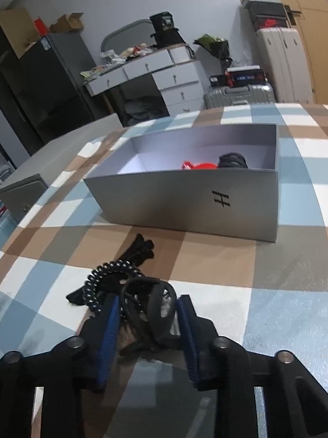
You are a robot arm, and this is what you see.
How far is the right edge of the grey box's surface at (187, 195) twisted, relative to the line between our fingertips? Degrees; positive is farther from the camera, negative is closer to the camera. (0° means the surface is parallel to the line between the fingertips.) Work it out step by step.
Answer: Normal (right, down, forward): x=-0.43, y=0.67, z=-0.60
Line between the fingertips: x=1.00, y=0.01, z=0.07
Result: -28
